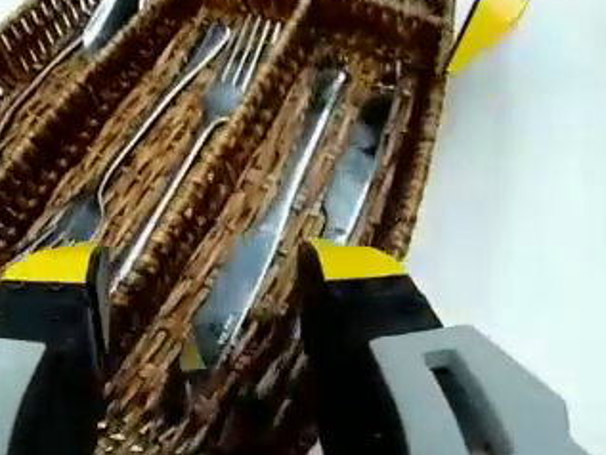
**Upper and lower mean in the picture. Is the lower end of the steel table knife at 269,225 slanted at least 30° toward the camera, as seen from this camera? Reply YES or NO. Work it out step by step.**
Ends: lower 188,372; upper 335,68
Axis, upper to lower (right, down, forward): x=-0.36, y=0.87, z=-0.32
Result: NO

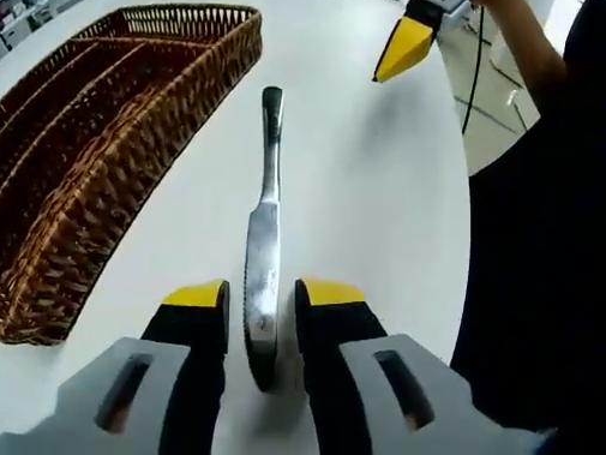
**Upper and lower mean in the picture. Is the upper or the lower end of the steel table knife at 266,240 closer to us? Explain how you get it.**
Ends: lower 254,390; upper 274,87
Axis, upper to lower (right, down, forward): x=0.01, y=0.92, z=-0.39
Result: Lower

